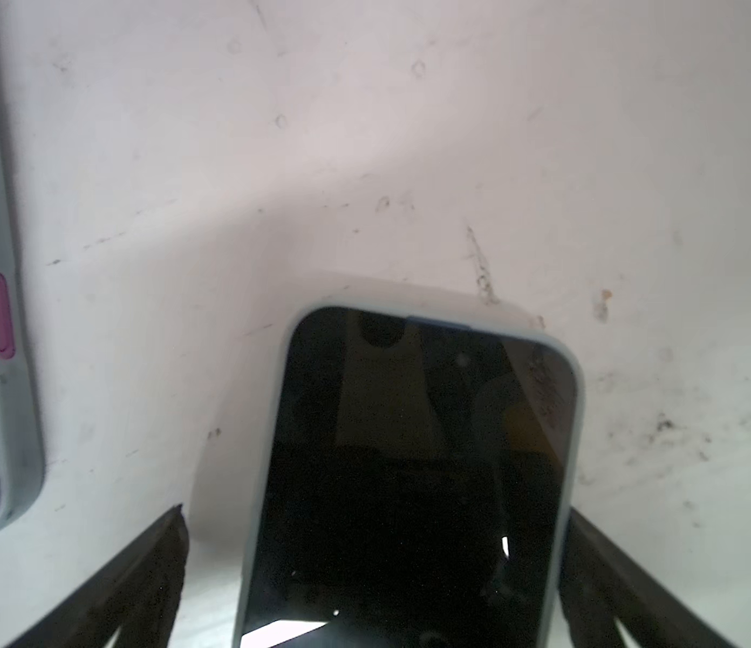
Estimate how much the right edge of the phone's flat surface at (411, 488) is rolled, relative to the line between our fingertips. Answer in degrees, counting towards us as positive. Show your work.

Normal (right, down, forward): x=-0.01, y=-0.01, z=-1.00
Line between the fingertips: x=1.00, y=0.01, z=0.01
Result: 1

